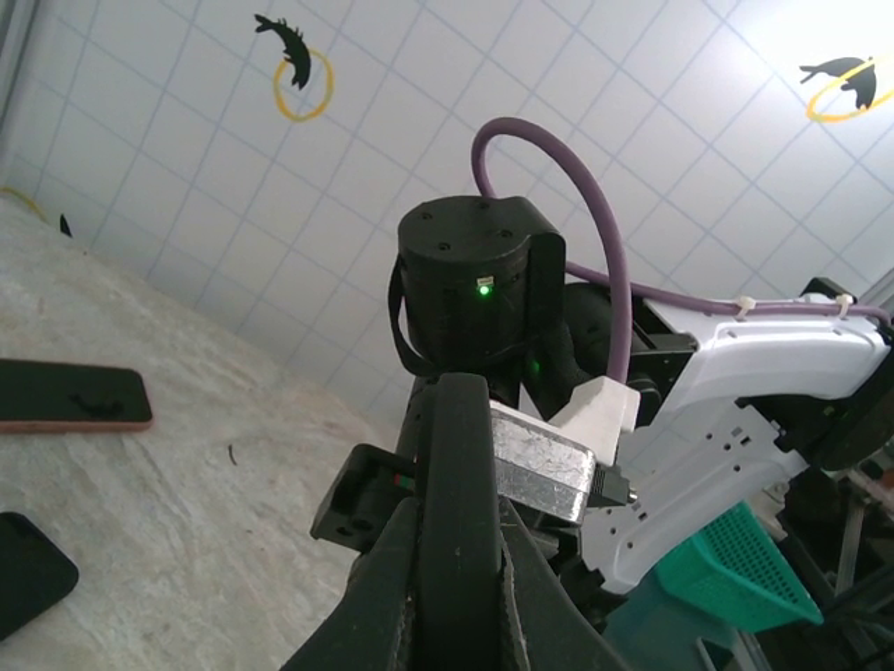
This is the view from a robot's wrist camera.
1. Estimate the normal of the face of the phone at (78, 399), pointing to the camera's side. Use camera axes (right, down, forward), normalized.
x=0.58, y=-0.72, z=-0.37
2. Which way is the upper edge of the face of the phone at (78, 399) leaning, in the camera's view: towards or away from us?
Away.
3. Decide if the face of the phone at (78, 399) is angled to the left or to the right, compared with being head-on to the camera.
Right.
